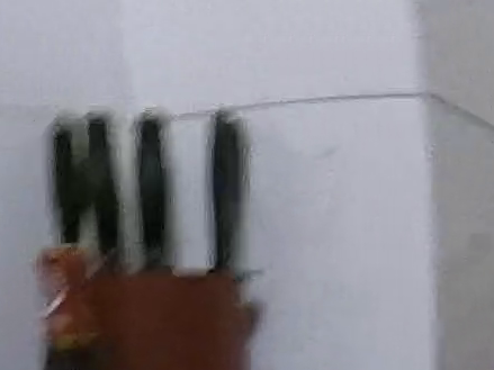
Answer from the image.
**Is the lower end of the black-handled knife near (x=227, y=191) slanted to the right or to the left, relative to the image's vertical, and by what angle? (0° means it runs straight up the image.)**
To the left by 1 degree.

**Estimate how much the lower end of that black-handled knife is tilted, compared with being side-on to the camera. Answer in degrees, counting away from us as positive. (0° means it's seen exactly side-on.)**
-7

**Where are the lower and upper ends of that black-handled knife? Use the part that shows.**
(x=225, y=272) and (x=227, y=112)

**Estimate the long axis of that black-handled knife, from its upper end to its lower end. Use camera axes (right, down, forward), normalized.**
x=-0.05, y=0.99, z=-0.13

